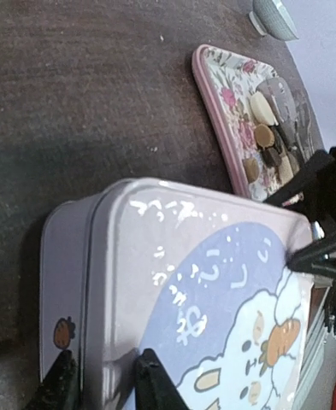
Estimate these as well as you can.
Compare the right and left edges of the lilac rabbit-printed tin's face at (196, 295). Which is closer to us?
Left
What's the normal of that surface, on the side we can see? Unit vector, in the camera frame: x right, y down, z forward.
x=0.70, y=-0.10, z=-0.71
